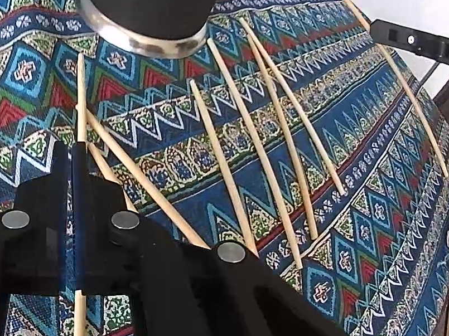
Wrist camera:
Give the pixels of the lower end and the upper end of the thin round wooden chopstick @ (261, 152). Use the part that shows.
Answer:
(300, 269) and (207, 38)
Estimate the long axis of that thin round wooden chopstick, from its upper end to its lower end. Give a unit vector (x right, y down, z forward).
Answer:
x=0.33, y=0.88, z=-0.35
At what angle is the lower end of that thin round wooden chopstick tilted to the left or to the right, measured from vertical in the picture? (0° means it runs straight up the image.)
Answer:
22 degrees to the right
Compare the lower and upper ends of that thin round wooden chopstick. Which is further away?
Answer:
The upper end
